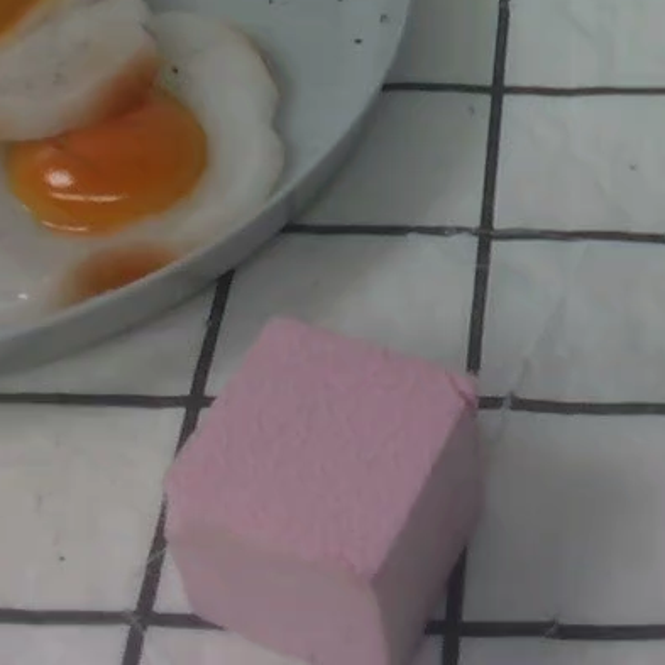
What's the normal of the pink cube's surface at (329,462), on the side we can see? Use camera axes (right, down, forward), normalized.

(-0.11, -0.60, -0.80)

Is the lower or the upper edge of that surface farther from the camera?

the upper edge

